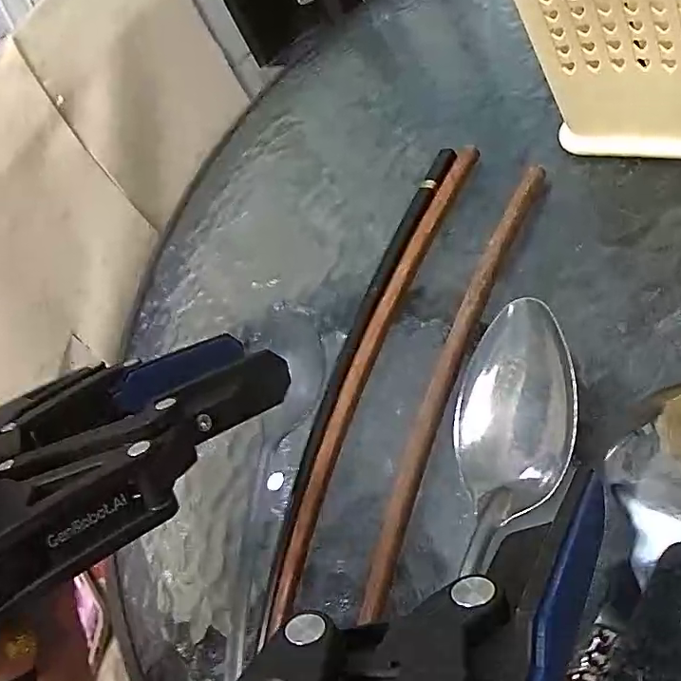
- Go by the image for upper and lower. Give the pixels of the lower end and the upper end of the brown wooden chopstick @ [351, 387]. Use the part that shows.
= [271, 641] and [472, 148]
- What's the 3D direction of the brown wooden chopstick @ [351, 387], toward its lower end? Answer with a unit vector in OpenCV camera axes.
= [-0.43, 0.85, -0.30]
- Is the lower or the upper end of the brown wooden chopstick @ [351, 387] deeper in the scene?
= The upper end
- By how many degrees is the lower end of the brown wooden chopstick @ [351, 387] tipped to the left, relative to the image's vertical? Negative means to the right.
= 22
